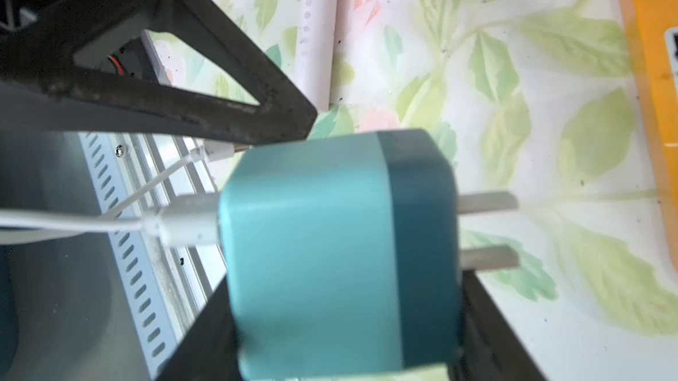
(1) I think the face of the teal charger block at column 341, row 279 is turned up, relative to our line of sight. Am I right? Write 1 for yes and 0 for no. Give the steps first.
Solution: Normal (right, down, forward): (-0.03, 0.36, -0.93)
Result: 0
